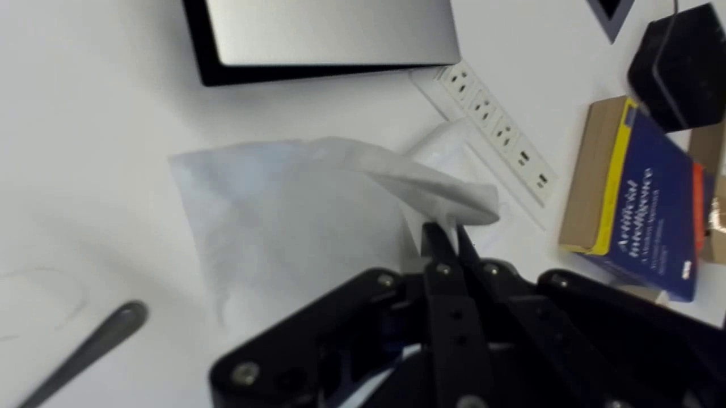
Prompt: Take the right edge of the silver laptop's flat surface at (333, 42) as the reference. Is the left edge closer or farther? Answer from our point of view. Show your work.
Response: Normal (right, down, forward): x=0.63, y=-0.03, z=-0.78
Result: closer

